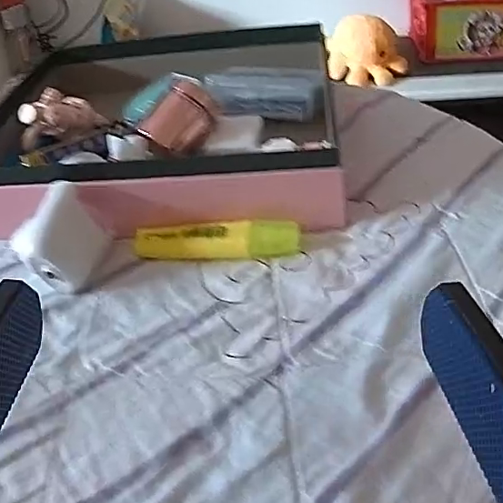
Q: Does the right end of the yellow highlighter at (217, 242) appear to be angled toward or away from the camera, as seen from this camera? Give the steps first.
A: Ends: right (302, 237); left (132, 245)
Axis, left to right (right, down, forward): [0.98, -0.04, -0.19]
Result: Toward.
